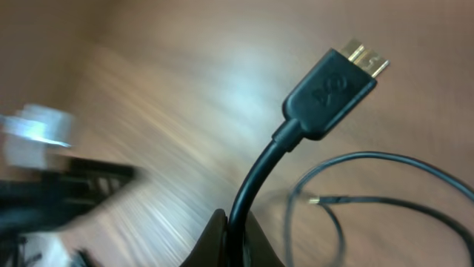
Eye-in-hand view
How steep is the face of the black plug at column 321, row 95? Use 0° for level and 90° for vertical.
13 deg.
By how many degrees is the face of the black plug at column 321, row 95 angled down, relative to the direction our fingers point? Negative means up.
-28
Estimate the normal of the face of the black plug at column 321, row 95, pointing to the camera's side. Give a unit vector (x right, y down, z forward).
x=-0.27, y=-0.06, z=-0.96
